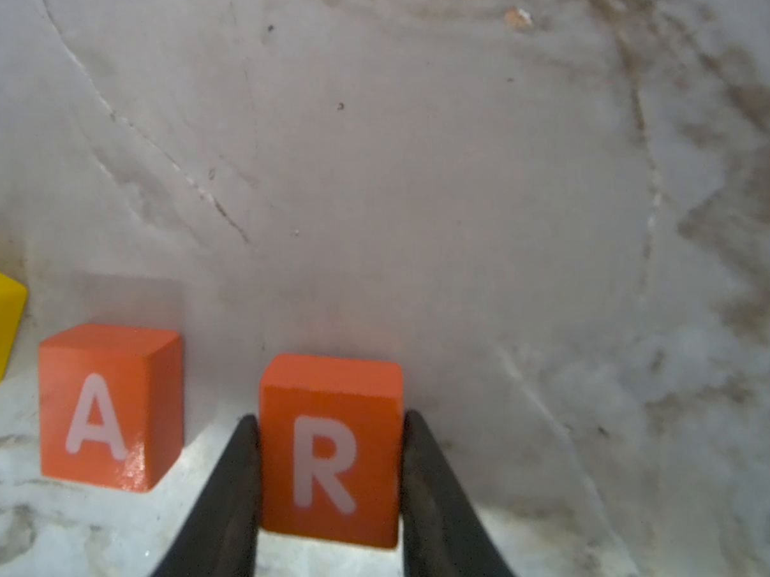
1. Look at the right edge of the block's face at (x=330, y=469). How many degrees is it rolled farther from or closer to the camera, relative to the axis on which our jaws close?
6° closer to the camera
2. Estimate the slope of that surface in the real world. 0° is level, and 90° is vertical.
5°
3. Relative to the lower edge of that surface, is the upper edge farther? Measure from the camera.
no
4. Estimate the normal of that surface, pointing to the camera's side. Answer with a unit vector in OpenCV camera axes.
(0.01, 0.18, -0.98)
